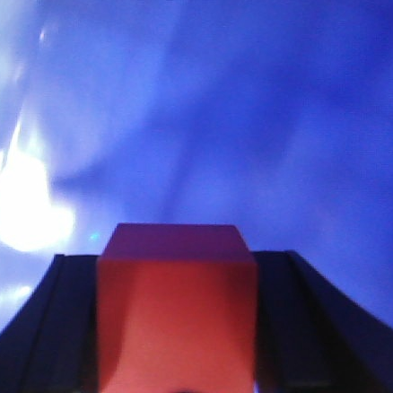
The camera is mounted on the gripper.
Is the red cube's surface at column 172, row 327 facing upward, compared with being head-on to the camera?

no

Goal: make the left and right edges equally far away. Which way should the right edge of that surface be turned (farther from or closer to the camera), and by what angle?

turn it closer to the camera by 1°

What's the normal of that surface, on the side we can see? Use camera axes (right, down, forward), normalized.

(0.07, 0.21, -0.98)

